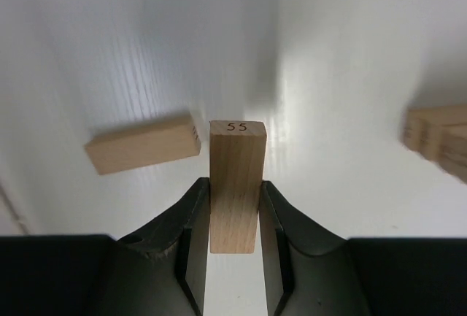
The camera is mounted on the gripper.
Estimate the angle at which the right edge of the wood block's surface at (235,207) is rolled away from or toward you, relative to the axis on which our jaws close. Away from me by 4°
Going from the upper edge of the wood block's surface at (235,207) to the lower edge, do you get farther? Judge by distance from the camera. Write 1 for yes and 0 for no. 1
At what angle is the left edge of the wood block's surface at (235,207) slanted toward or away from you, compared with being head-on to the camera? Toward me by 5°
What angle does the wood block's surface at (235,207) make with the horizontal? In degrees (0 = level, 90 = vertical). 5°
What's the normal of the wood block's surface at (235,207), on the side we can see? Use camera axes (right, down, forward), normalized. x=0.06, y=0.48, z=-0.88
